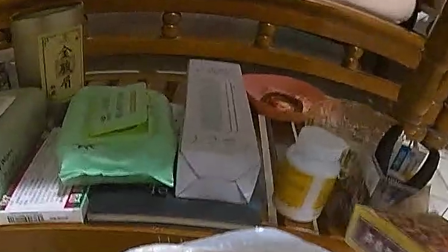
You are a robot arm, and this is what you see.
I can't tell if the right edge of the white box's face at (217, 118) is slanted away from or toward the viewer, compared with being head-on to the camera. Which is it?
Away from the viewer
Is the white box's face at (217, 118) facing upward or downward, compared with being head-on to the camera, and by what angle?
62° upward
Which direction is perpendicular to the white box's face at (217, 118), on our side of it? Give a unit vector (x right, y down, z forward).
[0.16, -0.86, -0.48]
